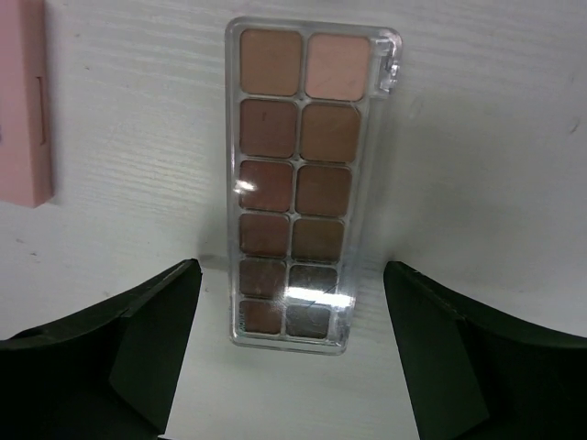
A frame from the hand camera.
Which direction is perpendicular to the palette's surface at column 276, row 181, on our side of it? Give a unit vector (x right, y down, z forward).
x=-0.01, y=0.46, z=-0.89
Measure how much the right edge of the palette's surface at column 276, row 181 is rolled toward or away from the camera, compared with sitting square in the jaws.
0°
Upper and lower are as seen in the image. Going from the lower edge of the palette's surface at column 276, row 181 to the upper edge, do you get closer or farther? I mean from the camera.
closer
